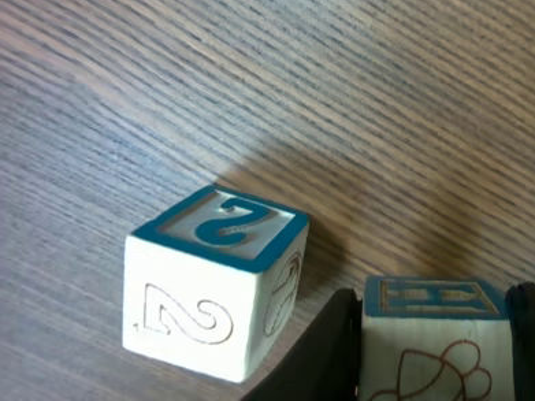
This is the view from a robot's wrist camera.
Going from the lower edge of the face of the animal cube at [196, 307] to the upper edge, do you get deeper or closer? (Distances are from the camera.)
closer
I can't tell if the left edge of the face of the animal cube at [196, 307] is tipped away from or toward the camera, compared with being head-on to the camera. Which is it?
away
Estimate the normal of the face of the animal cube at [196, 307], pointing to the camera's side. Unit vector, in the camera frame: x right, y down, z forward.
[-0.41, 0.39, -0.82]
